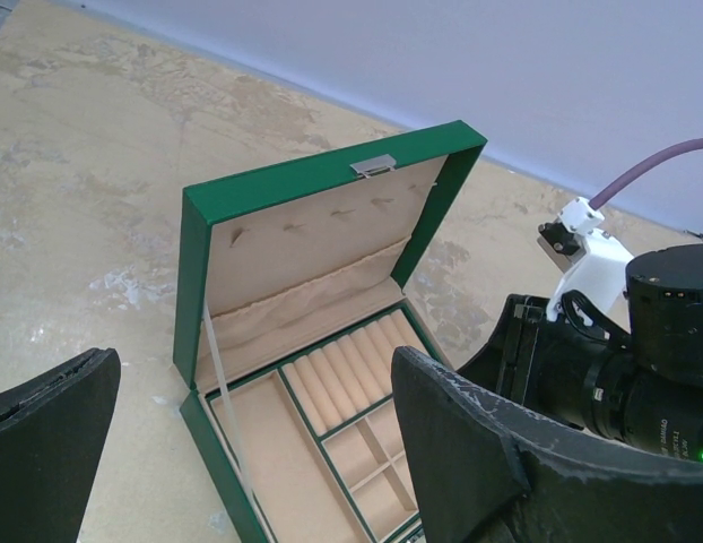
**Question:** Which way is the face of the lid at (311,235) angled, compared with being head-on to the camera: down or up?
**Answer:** Down.

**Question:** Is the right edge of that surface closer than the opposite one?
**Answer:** No.

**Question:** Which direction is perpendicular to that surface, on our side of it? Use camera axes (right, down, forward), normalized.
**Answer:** x=0.62, y=0.68, z=-0.40

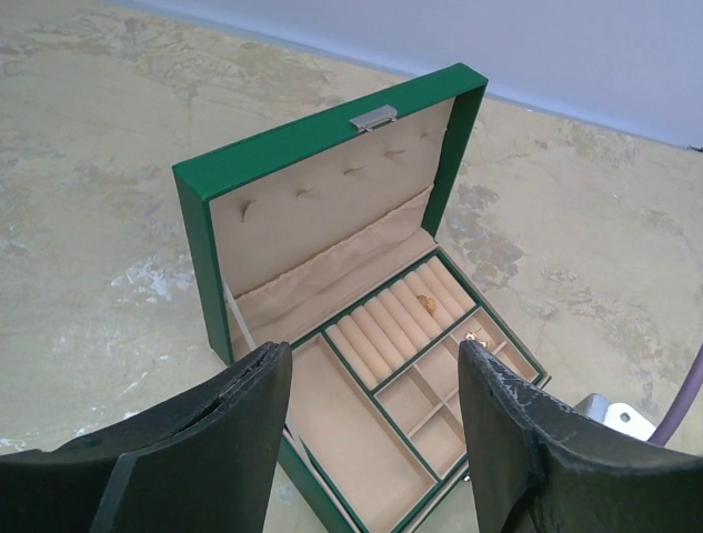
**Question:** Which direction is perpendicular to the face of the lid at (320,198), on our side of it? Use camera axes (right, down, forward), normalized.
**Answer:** x=0.66, y=0.61, z=-0.43

